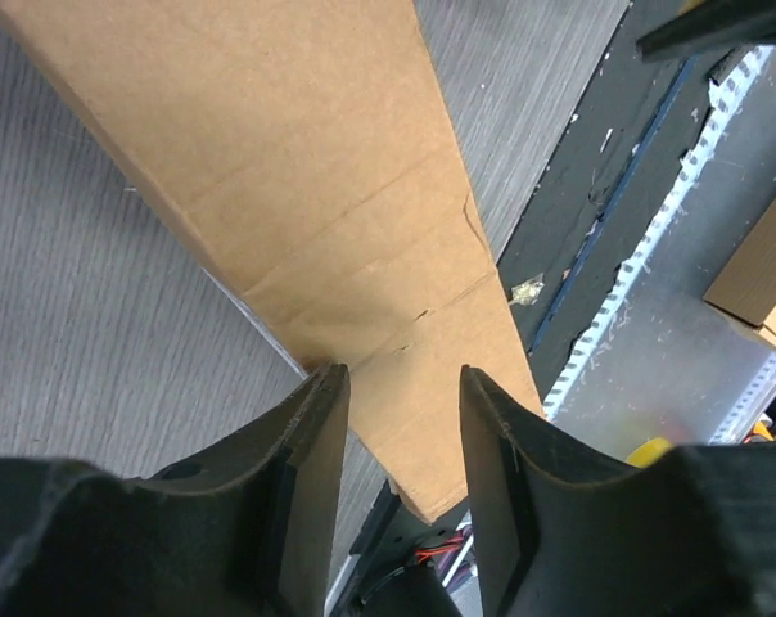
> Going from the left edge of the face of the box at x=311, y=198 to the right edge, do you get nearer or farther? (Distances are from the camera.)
Farther.
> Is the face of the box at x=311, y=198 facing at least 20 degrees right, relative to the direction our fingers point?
Yes.
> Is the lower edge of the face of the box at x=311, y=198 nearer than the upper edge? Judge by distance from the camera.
No.
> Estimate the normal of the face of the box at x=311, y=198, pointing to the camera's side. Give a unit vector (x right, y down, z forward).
[0.48, 0.45, -0.76]
